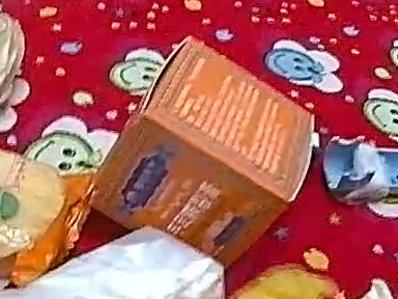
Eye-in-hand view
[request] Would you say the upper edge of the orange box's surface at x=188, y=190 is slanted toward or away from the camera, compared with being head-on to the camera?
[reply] toward the camera
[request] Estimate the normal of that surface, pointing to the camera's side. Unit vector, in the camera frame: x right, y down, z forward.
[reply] [-0.27, 0.58, -0.77]
